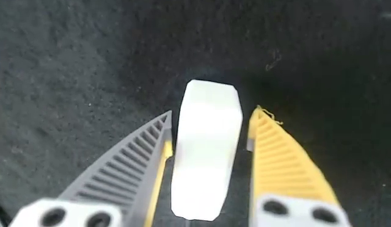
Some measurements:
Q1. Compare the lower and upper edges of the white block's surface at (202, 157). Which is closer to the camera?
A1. upper

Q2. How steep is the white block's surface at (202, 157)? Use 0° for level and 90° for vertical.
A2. 2°

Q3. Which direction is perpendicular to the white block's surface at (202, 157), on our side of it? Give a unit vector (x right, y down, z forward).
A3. x=-0.07, y=0.43, z=-0.90

